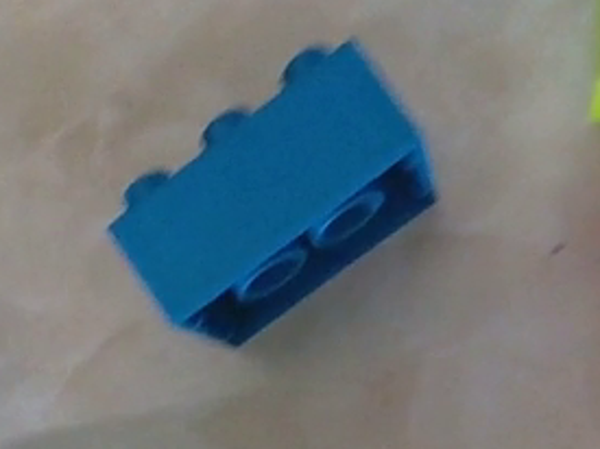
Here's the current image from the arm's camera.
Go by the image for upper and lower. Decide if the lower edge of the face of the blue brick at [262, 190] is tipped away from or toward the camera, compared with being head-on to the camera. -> toward the camera
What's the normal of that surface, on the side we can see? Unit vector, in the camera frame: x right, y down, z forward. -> x=-0.21, y=-0.22, z=-0.95
